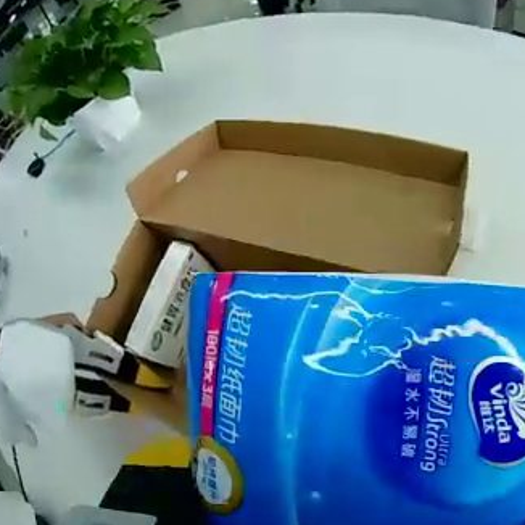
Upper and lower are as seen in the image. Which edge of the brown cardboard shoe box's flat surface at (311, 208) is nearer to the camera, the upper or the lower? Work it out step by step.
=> Normal (right, down, forward): (-0.18, -0.71, -0.69)
Result: the lower edge
